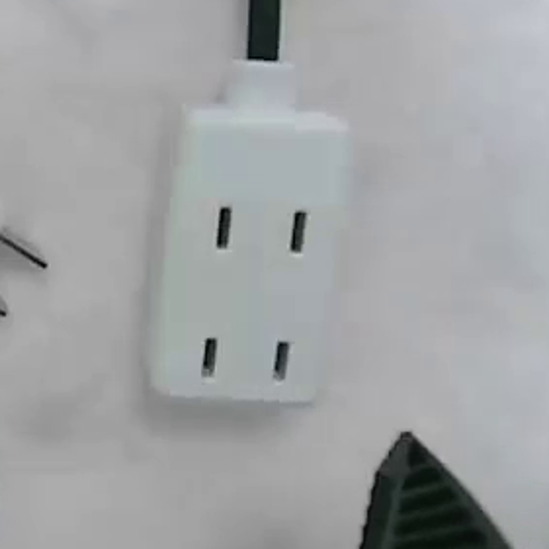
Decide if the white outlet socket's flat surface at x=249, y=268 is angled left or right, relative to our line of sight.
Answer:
Right
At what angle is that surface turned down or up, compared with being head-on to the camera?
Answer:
Down by 14 deg
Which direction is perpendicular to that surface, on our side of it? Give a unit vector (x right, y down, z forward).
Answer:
[0.18, 0.25, -0.95]
